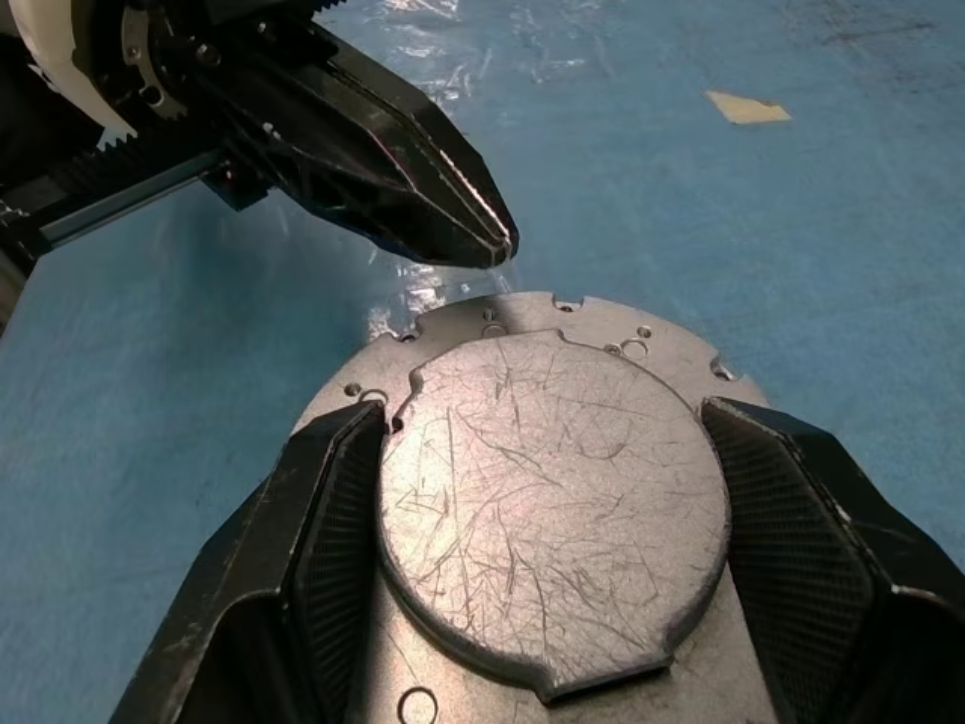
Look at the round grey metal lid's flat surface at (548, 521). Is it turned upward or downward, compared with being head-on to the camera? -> Upward
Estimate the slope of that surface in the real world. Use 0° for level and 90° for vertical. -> 3 degrees
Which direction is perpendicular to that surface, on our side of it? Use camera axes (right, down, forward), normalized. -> (-0.02, -0.66, -0.75)
